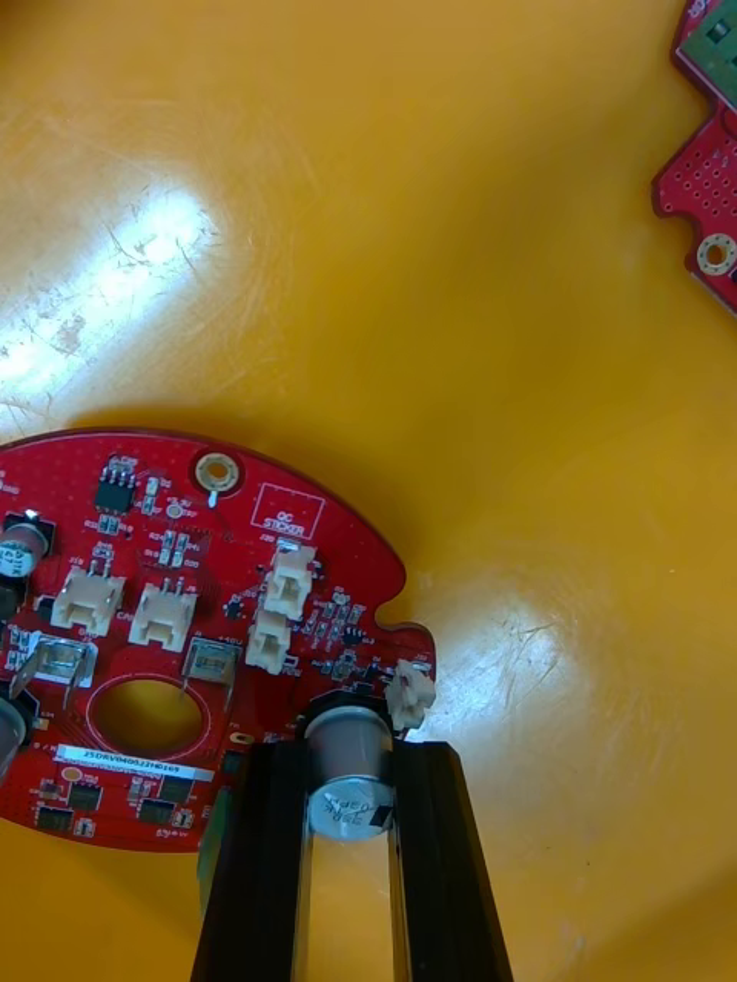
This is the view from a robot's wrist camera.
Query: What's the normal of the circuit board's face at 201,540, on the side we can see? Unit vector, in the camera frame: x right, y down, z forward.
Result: x=0.13, y=0.39, z=-0.91
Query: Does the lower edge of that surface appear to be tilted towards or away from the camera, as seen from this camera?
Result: away
